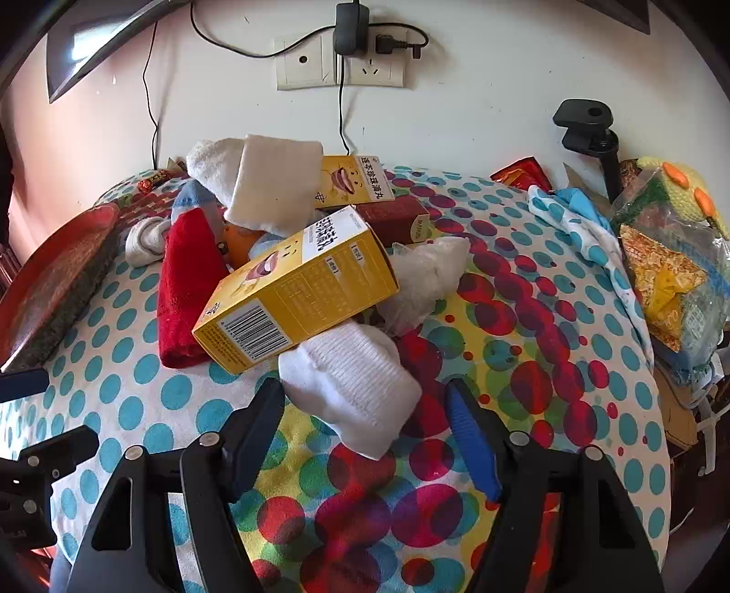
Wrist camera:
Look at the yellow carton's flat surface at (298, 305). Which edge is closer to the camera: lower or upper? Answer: Upper.
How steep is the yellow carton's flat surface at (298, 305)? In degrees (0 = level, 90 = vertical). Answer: 71°.
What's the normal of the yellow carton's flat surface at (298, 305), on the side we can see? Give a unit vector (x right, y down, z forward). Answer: [0.16, 0.46, -0.87]
